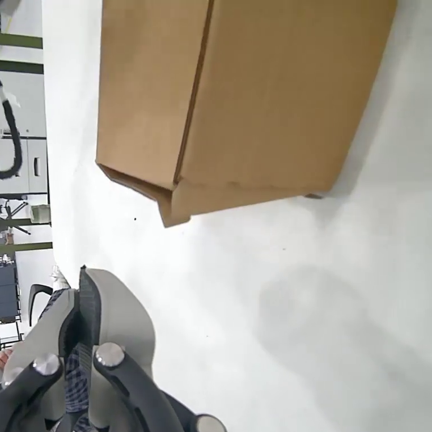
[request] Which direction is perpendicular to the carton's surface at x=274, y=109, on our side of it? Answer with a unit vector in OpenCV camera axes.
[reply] x=0.62, y=0.25, z=-0.74
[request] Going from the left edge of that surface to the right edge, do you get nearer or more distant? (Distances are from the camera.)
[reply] More distant.
